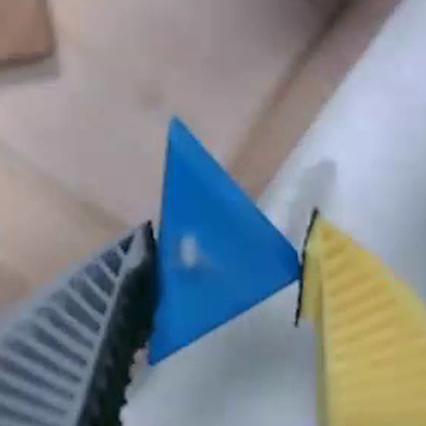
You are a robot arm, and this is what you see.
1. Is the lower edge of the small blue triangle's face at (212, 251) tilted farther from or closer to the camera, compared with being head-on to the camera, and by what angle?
11 degrees farther
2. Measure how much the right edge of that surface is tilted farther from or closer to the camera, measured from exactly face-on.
19 degrees farther
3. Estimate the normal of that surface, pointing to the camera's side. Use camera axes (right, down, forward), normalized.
[0.32, 0.14, -0.94]
